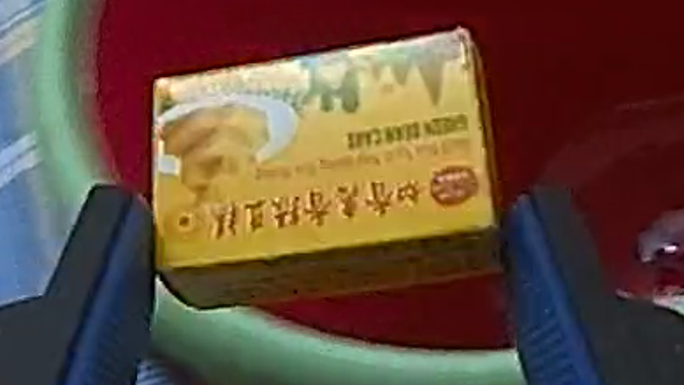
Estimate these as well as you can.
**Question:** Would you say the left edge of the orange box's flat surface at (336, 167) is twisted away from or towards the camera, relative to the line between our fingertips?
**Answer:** away

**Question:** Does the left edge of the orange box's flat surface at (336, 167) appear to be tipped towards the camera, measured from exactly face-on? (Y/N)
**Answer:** N

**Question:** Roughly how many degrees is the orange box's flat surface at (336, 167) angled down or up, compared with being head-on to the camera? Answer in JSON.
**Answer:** {"direction": "up", "degrees": 22}

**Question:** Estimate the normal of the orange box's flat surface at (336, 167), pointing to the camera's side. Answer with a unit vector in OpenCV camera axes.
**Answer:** (-0.20, -0.34, -0.92)

